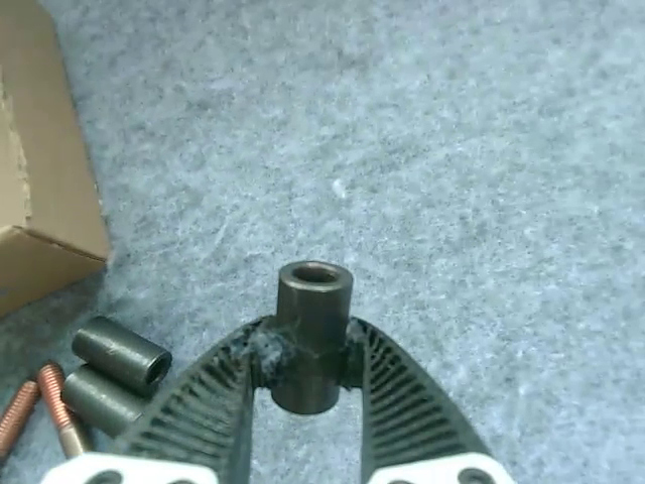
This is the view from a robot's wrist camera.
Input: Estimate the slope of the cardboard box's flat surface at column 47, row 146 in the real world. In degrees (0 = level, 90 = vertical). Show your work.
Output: Normal (right, down, forward): x=0.93, y=-0.38, z=0.00
Up: x=-0.18, y=-0.25, z=-0.95
Result: 86°
